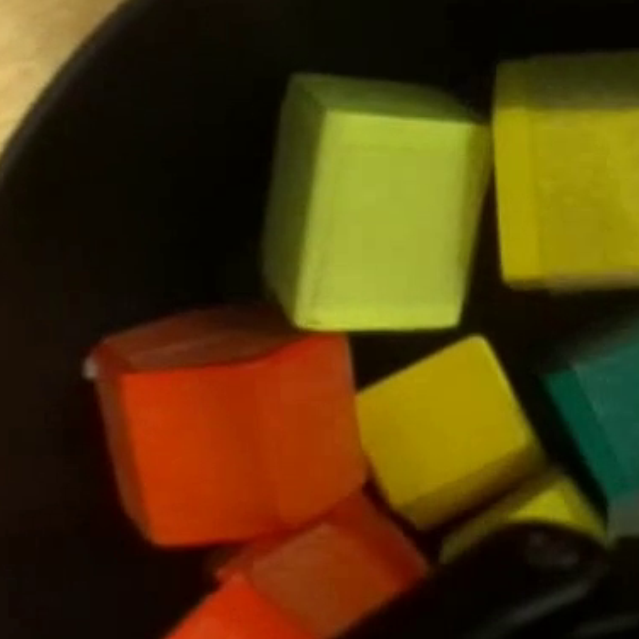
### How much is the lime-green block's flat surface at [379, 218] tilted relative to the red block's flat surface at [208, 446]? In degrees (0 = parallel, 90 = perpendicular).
14°

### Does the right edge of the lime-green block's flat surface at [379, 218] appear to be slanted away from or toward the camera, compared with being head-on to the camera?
Away

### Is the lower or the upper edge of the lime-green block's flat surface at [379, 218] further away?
Lower

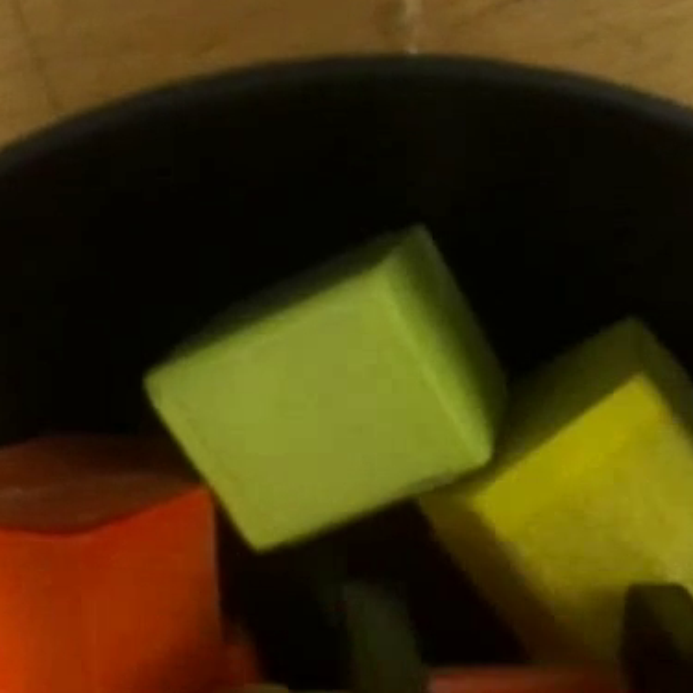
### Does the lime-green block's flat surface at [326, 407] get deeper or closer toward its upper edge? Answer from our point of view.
Closer

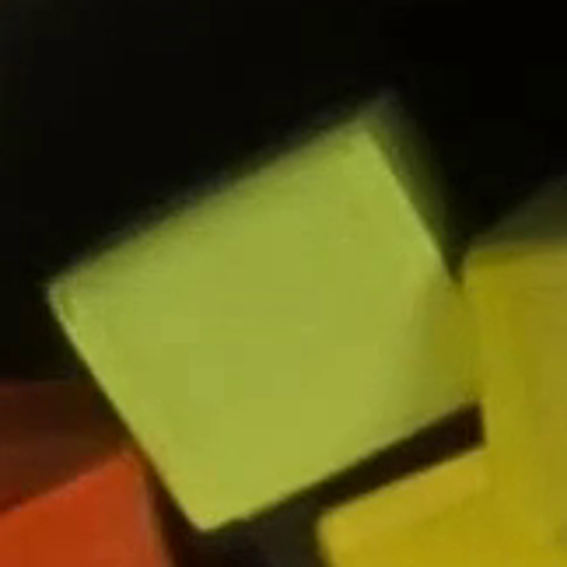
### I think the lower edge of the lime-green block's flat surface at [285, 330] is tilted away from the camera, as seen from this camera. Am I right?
Yes

